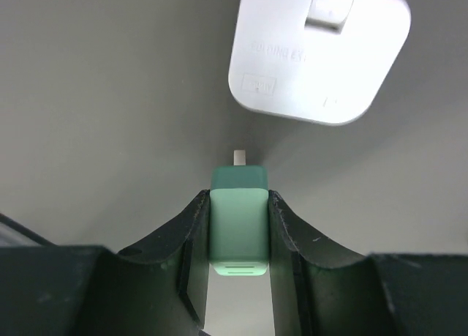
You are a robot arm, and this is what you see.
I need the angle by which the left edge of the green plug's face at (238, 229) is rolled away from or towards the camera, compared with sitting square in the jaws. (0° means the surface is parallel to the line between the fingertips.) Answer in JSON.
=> {"direction": "away", "degrees": 2}
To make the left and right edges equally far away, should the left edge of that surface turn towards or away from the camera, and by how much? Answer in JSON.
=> {"turn": "towards", "degrees": 3}
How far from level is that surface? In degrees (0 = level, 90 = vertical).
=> 50°
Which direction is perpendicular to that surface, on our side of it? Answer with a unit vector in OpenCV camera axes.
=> (-0.08, -0.27, -0.96)
